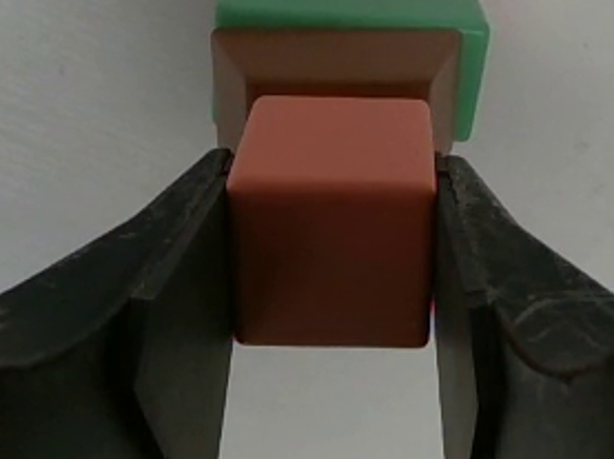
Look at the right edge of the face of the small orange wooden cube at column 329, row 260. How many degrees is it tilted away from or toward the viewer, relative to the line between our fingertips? 0°
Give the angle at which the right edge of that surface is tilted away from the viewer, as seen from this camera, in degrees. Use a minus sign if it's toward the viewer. -3
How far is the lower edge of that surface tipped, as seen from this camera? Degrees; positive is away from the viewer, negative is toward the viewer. 33
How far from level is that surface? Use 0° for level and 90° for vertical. 8°
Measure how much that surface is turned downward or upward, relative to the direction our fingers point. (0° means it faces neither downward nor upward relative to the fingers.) 30° upward
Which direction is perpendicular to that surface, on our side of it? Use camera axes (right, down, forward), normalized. [-0.07, 0.51, -0.85]
